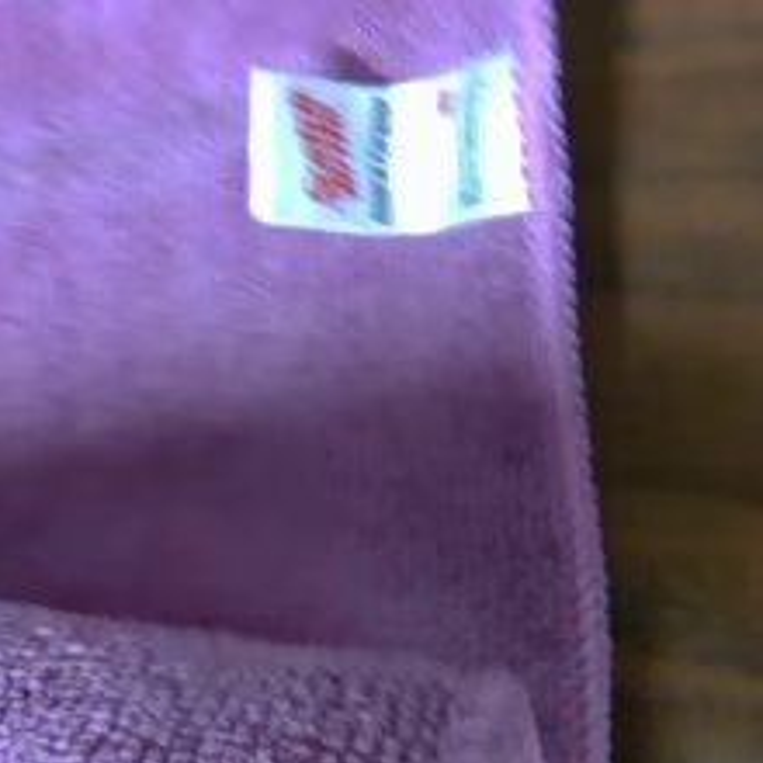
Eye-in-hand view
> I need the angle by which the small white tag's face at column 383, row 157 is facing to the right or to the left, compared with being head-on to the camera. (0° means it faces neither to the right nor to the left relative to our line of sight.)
17 degrees left
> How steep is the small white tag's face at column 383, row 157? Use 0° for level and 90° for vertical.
1 degree
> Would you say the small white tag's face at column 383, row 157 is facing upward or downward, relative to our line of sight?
up
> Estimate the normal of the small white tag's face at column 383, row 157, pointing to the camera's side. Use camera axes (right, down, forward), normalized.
x=-0.27, y=-0.18, z=-0.95
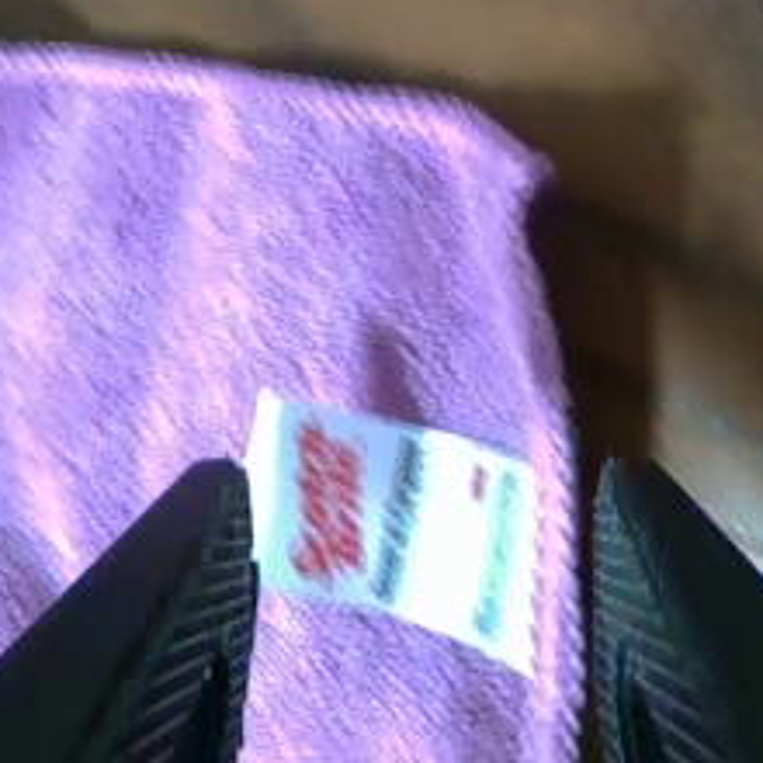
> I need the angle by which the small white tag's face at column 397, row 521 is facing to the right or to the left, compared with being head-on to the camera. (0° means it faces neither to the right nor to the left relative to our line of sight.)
36 degrees left
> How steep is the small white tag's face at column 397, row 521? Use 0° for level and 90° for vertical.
4 degrees
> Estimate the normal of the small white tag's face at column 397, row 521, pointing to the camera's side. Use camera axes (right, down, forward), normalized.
x=-0.59, y=0.06, z=-0.81
